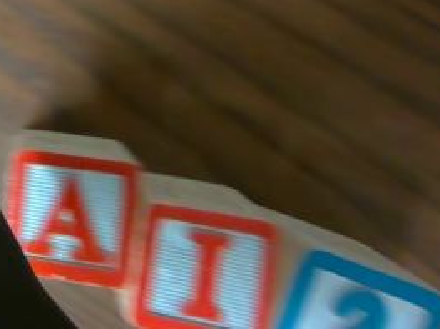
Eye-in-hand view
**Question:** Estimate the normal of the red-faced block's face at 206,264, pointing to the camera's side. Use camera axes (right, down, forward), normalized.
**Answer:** [0.28, 0.20, -0.94]

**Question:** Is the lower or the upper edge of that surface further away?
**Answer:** lower

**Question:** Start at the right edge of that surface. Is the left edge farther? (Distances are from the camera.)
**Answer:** no

